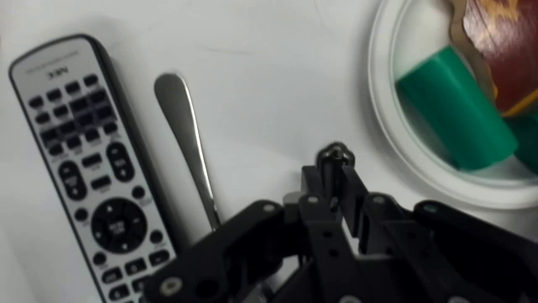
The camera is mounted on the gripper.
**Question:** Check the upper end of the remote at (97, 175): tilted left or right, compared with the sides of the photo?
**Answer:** left

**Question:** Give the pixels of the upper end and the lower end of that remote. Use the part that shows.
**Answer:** (42, 38) and (146, 299)

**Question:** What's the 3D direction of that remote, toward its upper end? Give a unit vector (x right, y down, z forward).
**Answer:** x=-0.34, y=-0.94, z=-0.05

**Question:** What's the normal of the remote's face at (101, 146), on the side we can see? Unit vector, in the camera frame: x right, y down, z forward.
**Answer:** x=0.00, y=0.06, z=-1.00

